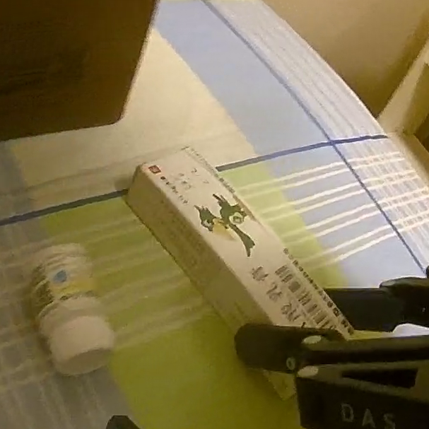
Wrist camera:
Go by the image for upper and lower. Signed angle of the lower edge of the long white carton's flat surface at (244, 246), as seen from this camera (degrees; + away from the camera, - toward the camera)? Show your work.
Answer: Normal (right, down, forward): x=0.30, y=-0.63, z=-0.72
Result: -38
